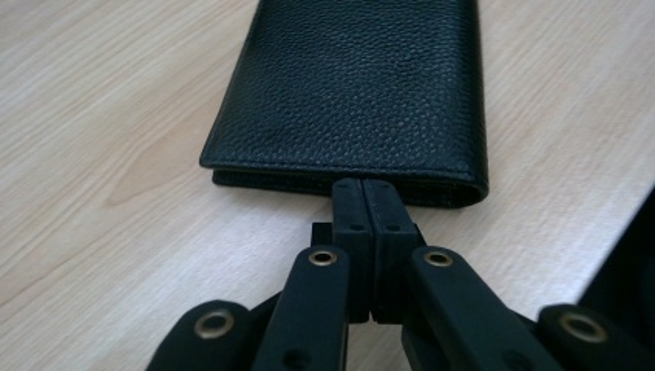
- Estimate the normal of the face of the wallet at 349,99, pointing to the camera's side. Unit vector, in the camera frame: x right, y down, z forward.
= [-0.15, -0.44, -0.88]
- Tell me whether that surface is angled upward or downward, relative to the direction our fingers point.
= upward
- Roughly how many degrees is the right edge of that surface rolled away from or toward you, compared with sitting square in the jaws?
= 9 degrees toward me
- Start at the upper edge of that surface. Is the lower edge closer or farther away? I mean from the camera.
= closer
